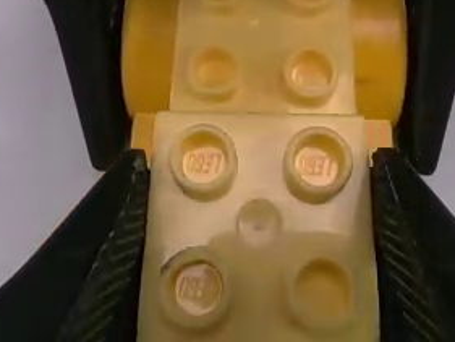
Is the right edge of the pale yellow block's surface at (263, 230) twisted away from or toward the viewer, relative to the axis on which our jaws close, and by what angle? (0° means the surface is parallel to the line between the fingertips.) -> 1 deg away
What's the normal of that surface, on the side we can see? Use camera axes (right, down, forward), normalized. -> (-0.03, -0.21, -0.98)
